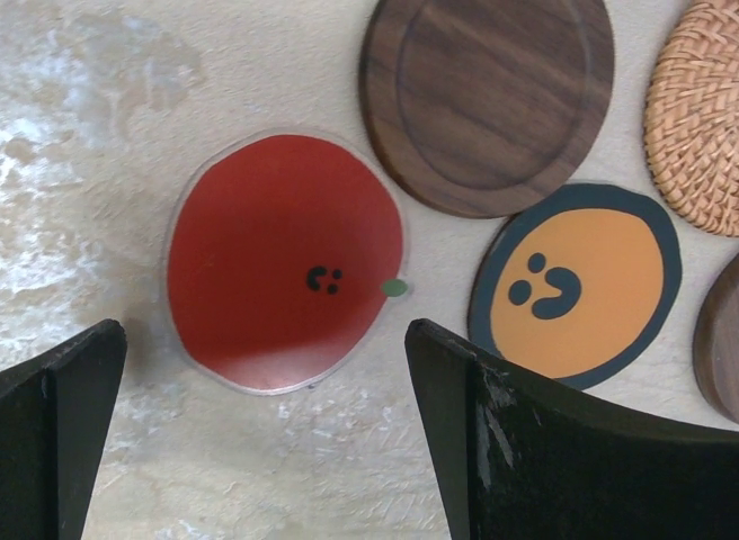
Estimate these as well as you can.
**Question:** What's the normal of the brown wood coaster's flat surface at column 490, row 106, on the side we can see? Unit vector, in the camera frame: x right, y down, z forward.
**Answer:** (0.36, 0.20, -0.91)

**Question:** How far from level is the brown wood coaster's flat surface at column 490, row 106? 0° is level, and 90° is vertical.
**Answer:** 1°

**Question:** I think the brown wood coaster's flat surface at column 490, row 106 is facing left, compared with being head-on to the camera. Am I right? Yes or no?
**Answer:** no

